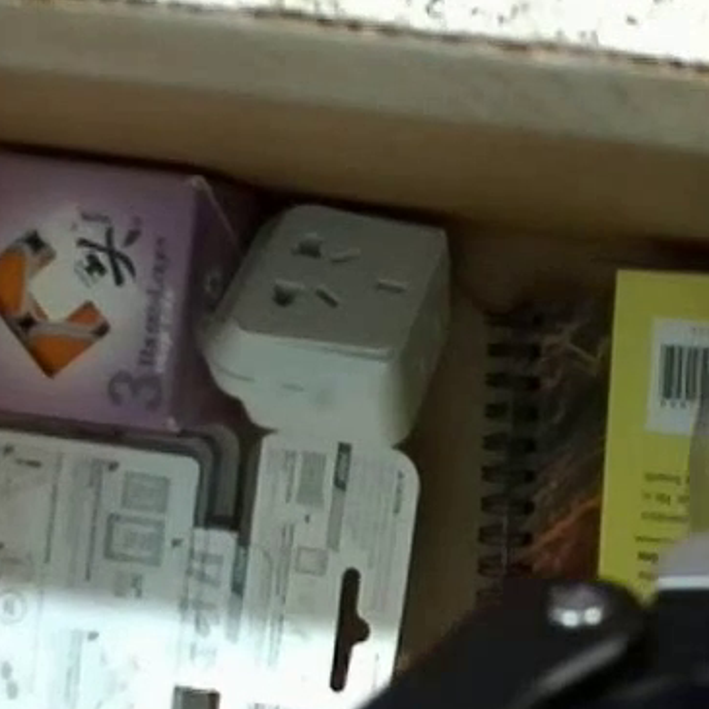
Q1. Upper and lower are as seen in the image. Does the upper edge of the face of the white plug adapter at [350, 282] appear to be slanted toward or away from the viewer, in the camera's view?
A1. away

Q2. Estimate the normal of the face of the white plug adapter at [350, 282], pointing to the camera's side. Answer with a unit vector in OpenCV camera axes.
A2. (-0.04, -0.63, -0.77)

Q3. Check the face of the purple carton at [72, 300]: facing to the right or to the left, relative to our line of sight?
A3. left

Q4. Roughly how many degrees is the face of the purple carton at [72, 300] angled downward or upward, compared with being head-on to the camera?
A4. 6 degrees up

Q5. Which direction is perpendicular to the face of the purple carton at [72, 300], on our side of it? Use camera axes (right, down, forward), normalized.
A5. (-0.25, -0.06, -0.97)

